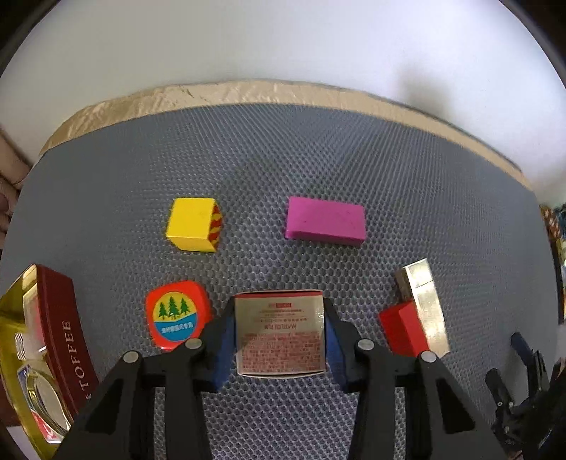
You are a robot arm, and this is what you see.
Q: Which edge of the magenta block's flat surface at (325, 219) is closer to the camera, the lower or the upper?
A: Lower
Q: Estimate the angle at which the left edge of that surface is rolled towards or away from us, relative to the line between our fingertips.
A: Towards by 1 deg
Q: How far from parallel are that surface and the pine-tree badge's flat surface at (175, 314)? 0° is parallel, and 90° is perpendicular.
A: 3 deg
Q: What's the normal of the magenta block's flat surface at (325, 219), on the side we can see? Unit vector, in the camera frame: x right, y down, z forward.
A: [0.05, -0.43, -0.90]
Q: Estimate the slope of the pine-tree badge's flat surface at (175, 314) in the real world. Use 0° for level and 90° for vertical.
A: 5 deg
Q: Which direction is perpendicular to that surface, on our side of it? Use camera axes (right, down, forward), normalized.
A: [0.02, -0.46, -0.89]
